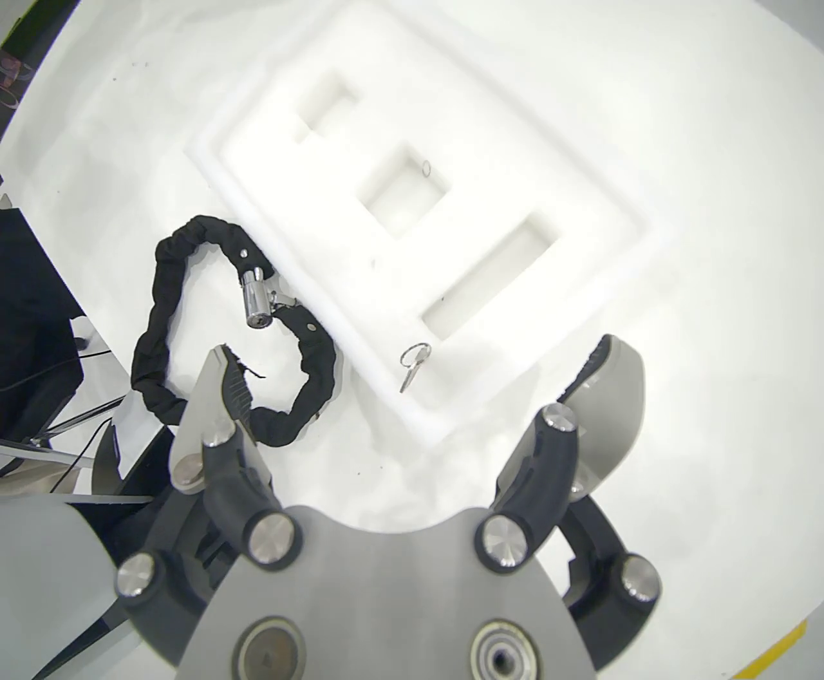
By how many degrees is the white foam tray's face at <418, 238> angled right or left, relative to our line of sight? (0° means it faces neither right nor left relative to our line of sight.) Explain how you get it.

Normal (right, down, forward): (-0.18, 0.04, -0.98)
Result: left by 10 deg

